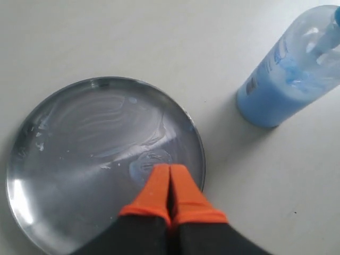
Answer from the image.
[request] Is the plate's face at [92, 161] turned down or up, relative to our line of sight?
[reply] Up
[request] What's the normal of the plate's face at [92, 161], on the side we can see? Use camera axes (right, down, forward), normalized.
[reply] [0.16, -0.32, -0.93]
